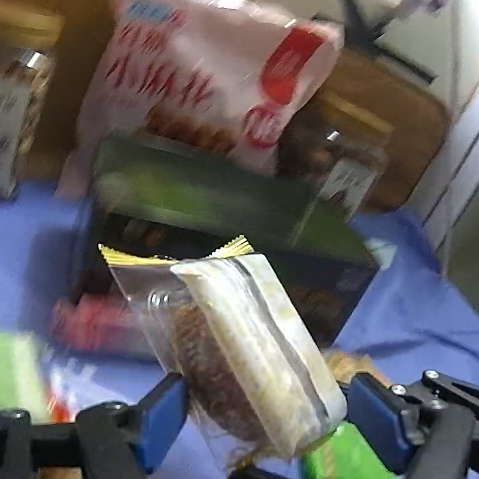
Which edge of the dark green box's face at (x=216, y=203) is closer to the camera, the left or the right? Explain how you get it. Normal (right, down, forward): x=0.37, y=-0.84, z=-0.40
Result: The left edge
